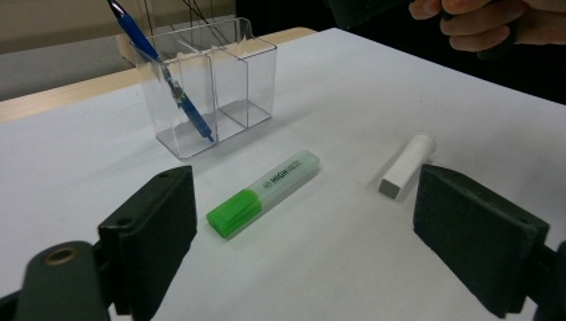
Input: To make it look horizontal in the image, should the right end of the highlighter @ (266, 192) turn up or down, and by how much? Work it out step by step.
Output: Ends: right (317, 157); left (213, 229)
Result: turn it 35° down
